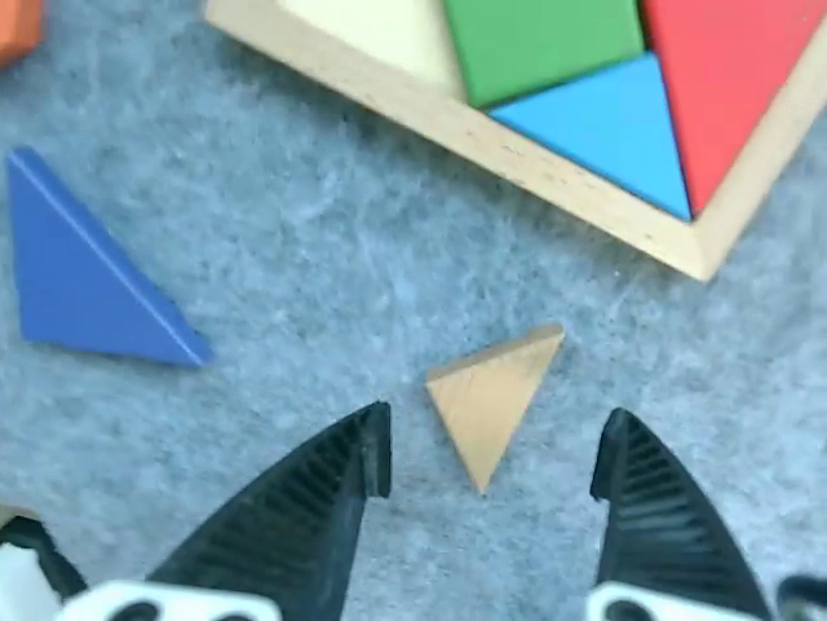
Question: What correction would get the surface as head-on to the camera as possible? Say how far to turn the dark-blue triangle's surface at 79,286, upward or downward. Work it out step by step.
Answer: Normal (right, down, forward): (-0.12, 0.25, -0.96)
Result: turn it up by 15°

